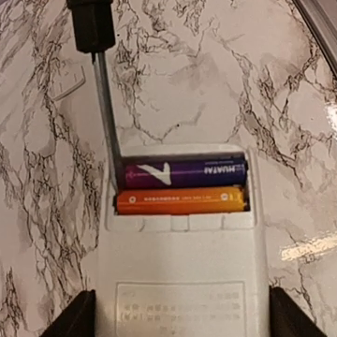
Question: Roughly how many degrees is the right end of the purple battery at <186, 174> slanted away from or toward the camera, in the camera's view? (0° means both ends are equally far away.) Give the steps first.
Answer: Ends: right <246, 171>; left <125, 177>
Axis, left to right (right, down, forward): (0.99, -0.05, -0.11)
Result: Toward by 3 deg.

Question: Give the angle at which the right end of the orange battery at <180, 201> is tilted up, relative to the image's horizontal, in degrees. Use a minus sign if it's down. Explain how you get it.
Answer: Ends: right <244, 199>; left <116, 202>
Result: 1

